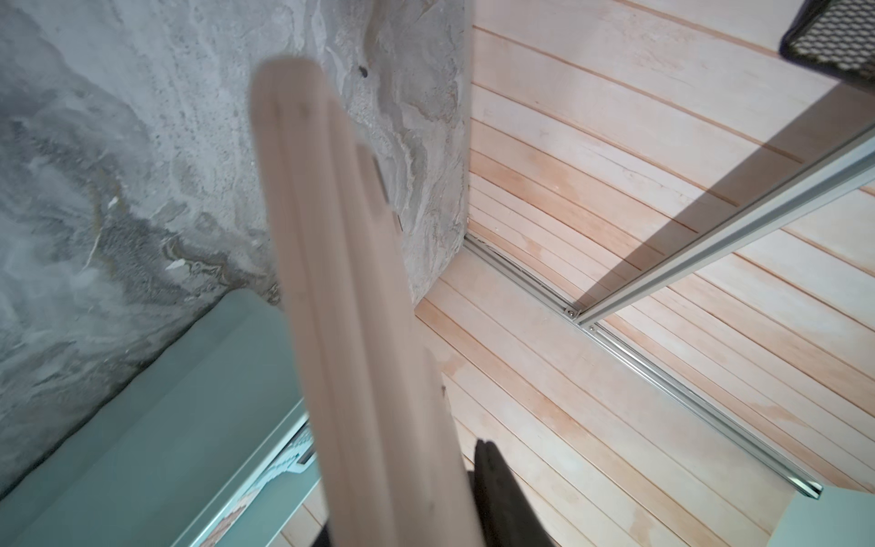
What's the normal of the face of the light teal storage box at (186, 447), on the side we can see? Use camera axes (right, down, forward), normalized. [-0.11, -0.53, -0.84]
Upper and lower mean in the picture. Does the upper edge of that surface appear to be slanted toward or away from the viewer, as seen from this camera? Away from the viewer.
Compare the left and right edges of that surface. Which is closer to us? The right edge.
